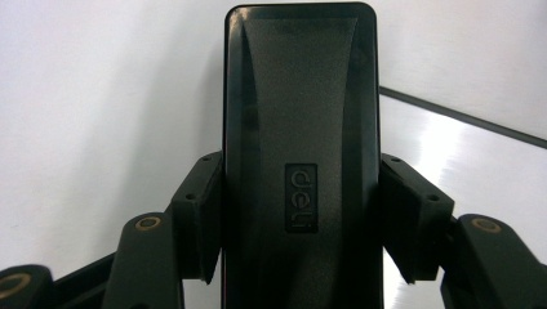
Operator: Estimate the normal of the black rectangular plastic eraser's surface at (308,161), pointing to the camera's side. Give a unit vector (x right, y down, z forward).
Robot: (-0.02, -0.06, -1.00)
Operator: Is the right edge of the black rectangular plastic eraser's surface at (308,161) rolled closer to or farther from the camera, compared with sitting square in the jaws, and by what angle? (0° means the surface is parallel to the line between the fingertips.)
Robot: 1° closer
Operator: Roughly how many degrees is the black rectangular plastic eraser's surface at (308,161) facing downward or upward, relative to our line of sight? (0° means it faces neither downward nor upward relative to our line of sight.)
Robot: 2° up
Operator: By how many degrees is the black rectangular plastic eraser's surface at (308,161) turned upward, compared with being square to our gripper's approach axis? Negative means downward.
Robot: 21
